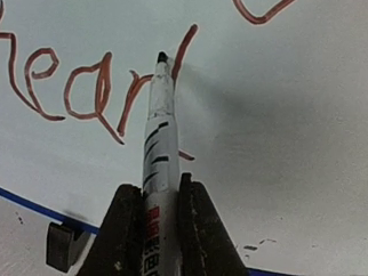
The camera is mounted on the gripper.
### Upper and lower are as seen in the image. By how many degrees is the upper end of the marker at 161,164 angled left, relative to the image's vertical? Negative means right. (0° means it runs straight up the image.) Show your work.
Ends: upper 161,53; lower 160,275
Result: 0

